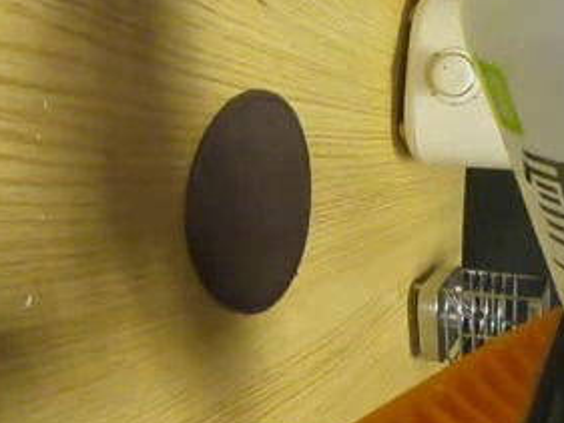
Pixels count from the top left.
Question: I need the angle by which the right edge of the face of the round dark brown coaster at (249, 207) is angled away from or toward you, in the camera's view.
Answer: 54° away from me

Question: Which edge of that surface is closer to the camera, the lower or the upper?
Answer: the upper edge

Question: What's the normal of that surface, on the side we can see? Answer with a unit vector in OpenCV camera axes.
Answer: (0.83, 0.08, -0.55)

